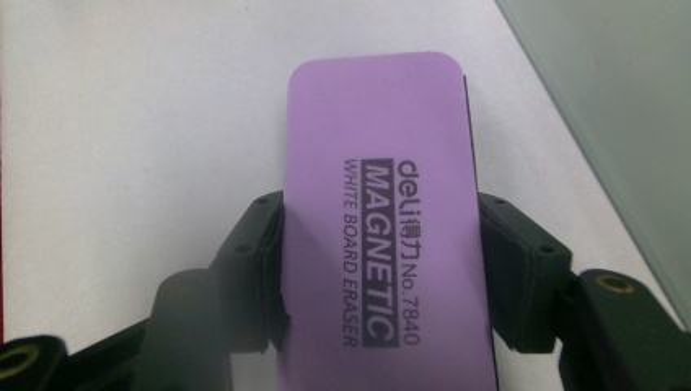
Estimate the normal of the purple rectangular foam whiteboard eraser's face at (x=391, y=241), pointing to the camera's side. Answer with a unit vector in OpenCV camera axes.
x=-0.08, y=-0.26, z=-0.96
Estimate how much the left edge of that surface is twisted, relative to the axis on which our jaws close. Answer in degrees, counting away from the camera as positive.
5
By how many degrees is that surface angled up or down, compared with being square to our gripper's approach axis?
33 deg up.
